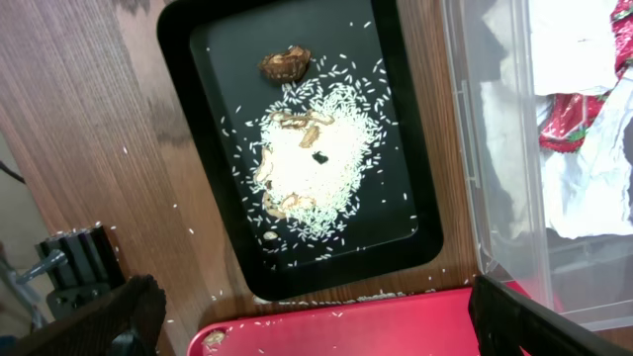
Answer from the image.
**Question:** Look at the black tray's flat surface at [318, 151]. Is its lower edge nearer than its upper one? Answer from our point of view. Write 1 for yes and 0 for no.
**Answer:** 0

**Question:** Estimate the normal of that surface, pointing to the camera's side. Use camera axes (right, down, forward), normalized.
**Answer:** x=0.01, y=0.23, z=-0.97

